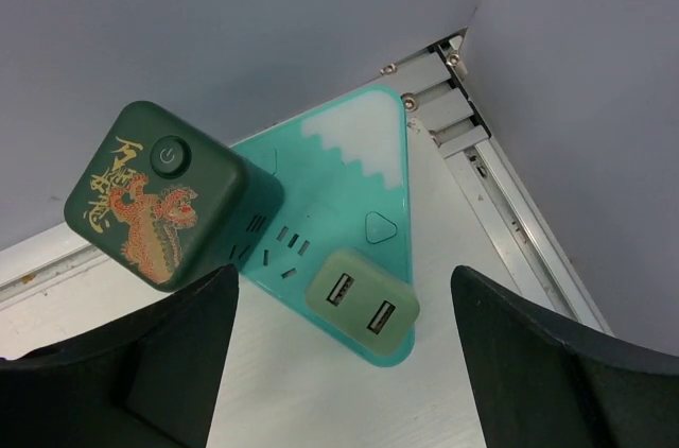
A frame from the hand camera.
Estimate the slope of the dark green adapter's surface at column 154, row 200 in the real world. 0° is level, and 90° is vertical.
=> 10°.
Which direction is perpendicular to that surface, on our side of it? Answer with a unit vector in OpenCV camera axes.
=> [-0.06, -0.09, -0.99]
